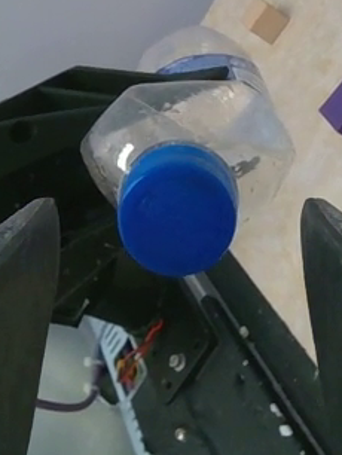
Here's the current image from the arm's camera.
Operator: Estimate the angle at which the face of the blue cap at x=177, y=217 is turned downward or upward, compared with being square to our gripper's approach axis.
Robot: 43 degrees up
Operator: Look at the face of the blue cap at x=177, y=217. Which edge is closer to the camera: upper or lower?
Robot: Upper
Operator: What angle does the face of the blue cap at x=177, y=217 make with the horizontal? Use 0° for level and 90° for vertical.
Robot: 59 degrees
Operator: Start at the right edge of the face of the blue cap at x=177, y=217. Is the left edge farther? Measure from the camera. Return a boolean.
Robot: True
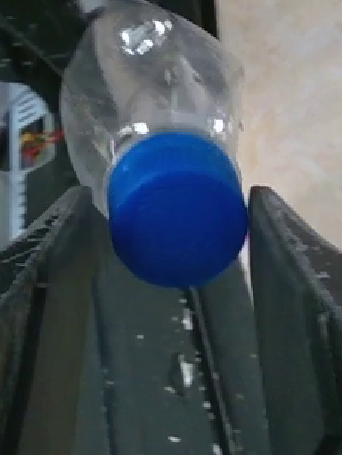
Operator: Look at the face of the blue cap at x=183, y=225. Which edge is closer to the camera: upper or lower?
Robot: Upper
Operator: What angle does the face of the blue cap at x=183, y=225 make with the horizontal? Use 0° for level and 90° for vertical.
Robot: 63 degrees
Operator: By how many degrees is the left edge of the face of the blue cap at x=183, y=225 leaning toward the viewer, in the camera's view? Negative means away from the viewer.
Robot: 7
